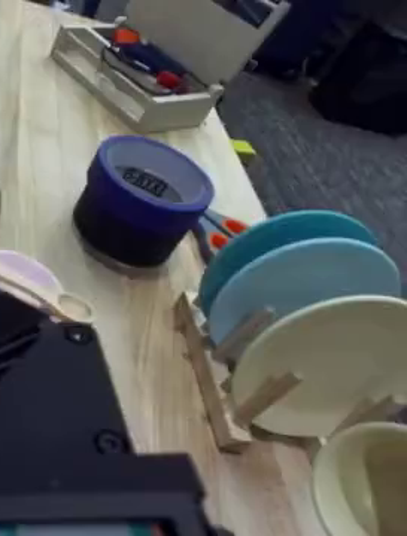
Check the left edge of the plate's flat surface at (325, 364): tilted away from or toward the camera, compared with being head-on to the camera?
Toward the camera

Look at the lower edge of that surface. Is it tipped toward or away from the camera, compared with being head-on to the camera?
Away from the camera

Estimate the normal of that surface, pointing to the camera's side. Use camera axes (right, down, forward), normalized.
(0.30, 0.57, -0.76)

